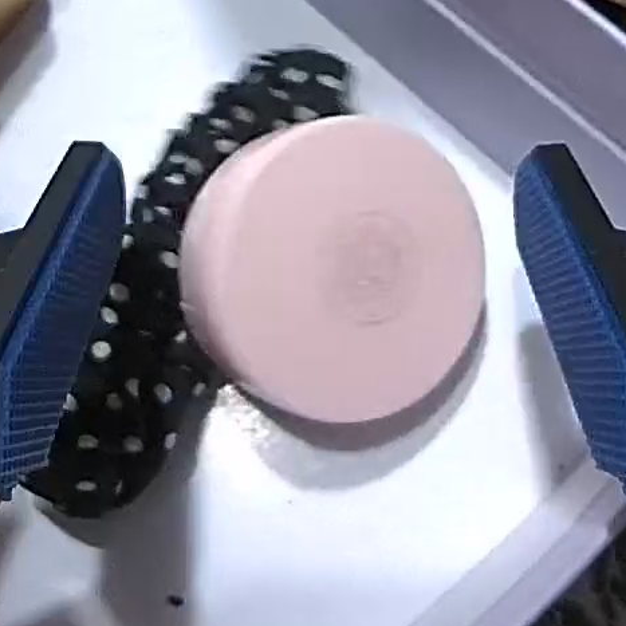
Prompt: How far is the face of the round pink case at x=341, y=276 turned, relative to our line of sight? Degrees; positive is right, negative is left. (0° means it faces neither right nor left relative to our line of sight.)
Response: 25

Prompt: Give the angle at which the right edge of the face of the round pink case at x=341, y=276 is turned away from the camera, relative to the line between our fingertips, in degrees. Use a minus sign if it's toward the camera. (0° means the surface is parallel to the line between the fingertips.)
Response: 23

